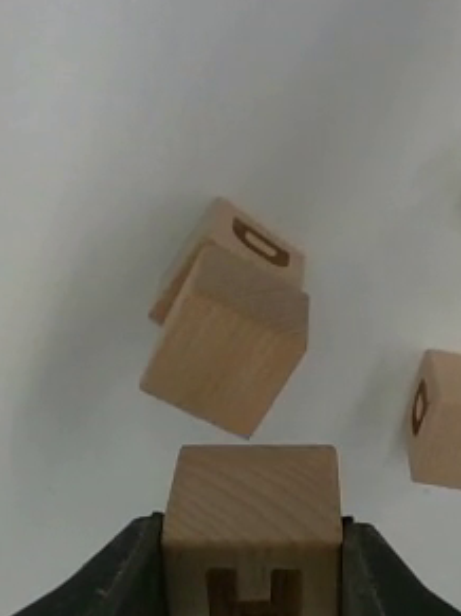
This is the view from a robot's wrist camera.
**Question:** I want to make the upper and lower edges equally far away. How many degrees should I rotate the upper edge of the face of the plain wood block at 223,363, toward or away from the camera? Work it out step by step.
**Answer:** Normal (right, down, forward): [-0.11, 0.42, -0.90]
Result: turn it 29 deg away from the camera

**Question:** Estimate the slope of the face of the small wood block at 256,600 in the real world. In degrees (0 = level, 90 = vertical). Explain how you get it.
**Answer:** Normal (right, down, forward): [-0.05, 0.38, -0.92]
Up: [-0.11, 0.41, -0.91]
Result: 4 deg

